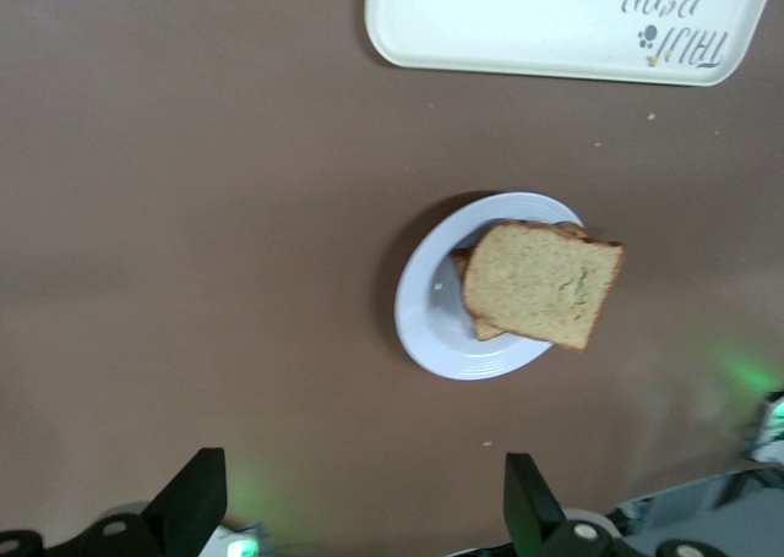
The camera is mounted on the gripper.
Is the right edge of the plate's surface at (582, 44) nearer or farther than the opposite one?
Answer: farther
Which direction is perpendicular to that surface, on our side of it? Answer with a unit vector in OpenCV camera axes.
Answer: (0.25, 0.44, -0.86)
